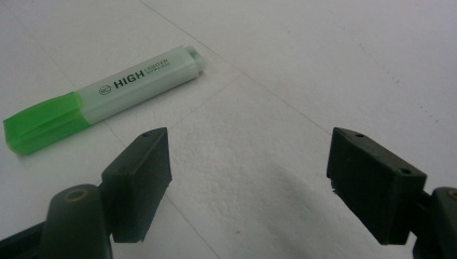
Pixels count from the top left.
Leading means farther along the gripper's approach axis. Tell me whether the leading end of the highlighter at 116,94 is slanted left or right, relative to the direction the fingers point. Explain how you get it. Ends: right 201,57; left 5,142
Axis, left to right (right, down, forward): (0.83, -0.47, 0.30)
Fingers: (-0.01, -0.31, 0.95)
Result: Right.
